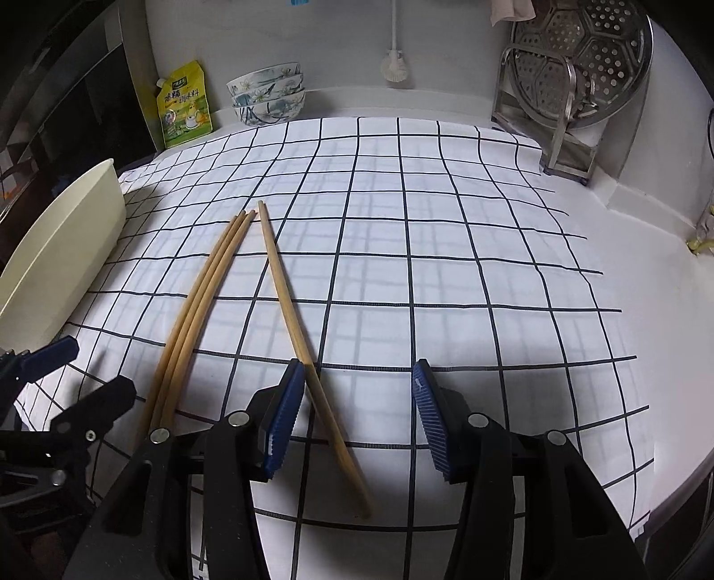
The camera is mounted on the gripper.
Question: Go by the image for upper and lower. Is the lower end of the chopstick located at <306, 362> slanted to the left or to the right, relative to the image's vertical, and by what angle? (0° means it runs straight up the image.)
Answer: 19 degrees to the right

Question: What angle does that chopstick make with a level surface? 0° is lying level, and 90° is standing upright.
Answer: 0 degrees

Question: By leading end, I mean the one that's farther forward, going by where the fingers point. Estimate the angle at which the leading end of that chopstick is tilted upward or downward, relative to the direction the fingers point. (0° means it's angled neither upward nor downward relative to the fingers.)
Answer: 39 degrees upward

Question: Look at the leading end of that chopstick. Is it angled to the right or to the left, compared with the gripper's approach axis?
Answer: to the left

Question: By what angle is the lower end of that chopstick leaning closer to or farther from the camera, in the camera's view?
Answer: 39 degrees closer to the camera

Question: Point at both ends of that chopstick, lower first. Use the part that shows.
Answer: <370, 516> and <258, 201>

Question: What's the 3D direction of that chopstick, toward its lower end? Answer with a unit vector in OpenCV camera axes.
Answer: (0.38, 0.72, -0.58)

